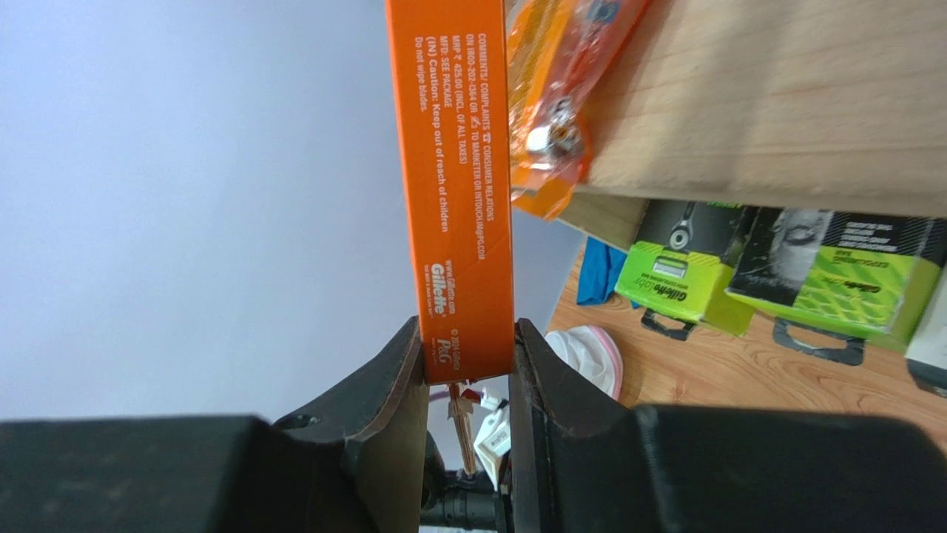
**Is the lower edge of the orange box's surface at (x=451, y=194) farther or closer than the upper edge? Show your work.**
Normal (right, down, forward): x=0.05, y=0.35, z=-0.94
Result: Farther.

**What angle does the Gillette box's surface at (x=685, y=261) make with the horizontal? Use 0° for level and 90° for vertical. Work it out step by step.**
Normal (right, down, forward): x=-0.84, y=-0.31, z=-0.44
Up: x=-0.83, y=-0.31, z=-0.45
Result: 1 degree.

